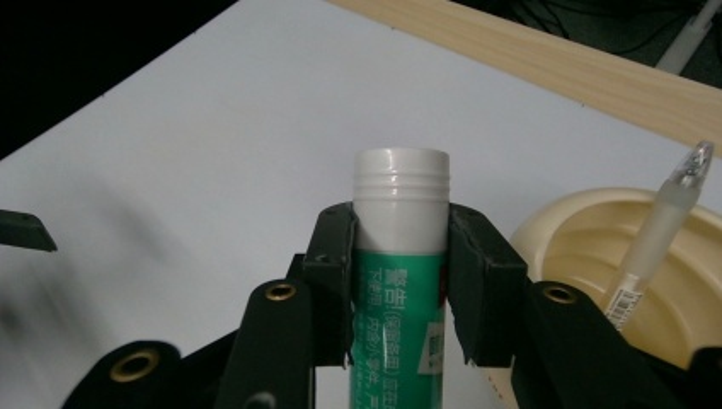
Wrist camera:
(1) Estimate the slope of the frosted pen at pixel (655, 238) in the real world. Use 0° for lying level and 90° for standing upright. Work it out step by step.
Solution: Ends: upper (708, 143); lower (607, 323)
Axis, lower to upper (right, down, forward): [0.22, -0.91, -0.34]
Up: [-0.15, -0.50, -0.85]
Result: 46 degrees.
